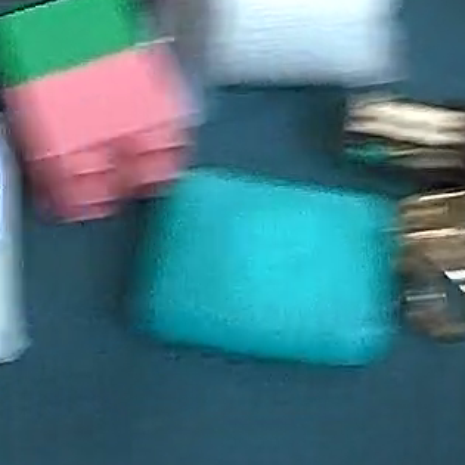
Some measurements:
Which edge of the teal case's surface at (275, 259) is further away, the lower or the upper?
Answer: The upper edge.
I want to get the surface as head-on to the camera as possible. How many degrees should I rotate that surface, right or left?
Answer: Turn it 7° left.
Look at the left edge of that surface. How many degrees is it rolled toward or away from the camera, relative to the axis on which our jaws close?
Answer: 4° toward the camera.
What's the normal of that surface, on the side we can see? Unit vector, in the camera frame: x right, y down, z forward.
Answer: (0.07, -0.37, -0.93)
